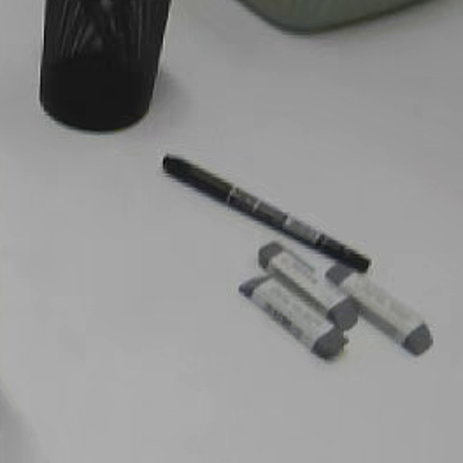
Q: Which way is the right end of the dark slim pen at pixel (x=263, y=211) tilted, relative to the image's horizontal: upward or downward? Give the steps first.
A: Ends: right (x=369, y=266); left (x=163, y=159)
Result: down
